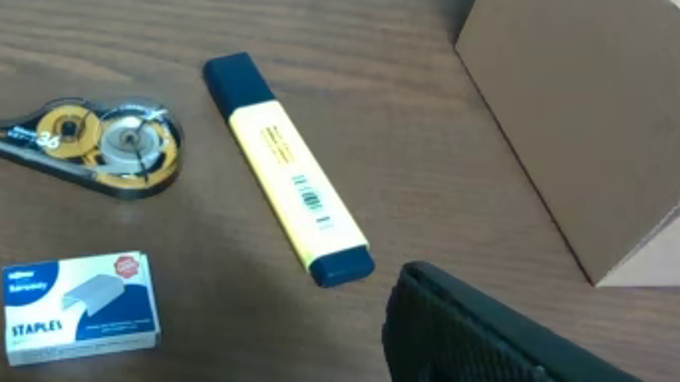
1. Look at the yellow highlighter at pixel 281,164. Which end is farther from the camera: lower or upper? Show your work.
Ends: upper 220,54; lower 348,284
Axis, lower to upper (right, down, forward): x=-0.44, y=-0.78, z=0.44
Result: the upper end
